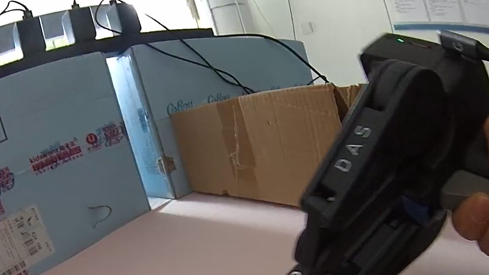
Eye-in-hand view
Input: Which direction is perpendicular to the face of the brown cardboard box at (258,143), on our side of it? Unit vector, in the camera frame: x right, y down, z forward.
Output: [-0.72, 0.26, -0.65]
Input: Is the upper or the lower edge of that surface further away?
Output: Lower.
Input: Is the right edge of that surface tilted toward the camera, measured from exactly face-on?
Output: Yes.
